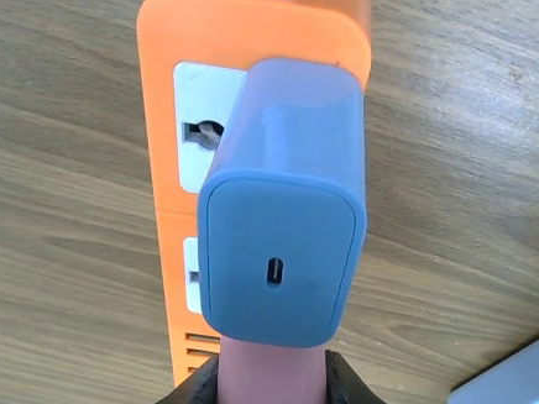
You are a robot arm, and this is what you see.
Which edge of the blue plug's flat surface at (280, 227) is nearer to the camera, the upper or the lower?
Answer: upper
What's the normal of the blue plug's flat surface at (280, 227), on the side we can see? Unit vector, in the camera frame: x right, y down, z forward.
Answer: x=-0.11, y=0.52, z=-0.85
